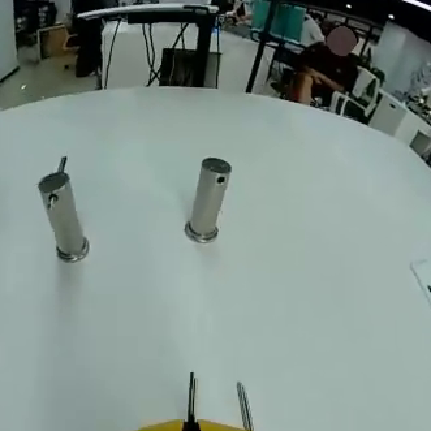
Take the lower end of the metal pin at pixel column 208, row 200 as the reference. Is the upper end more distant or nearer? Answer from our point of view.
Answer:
Nearer
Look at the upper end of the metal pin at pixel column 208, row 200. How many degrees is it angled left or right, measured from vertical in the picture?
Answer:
Right by 15°
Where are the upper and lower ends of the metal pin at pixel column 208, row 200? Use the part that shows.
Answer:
column 219, row 159 and column 197, row 242
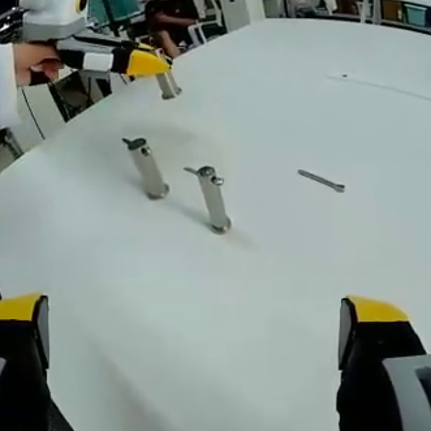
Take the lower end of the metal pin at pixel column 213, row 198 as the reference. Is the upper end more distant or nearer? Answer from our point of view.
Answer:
Nearer
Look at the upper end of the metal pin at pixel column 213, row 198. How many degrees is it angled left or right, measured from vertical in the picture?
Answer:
Left by 15°
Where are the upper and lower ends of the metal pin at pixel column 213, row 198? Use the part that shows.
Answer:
column 204, row 163 and column 222, row 232
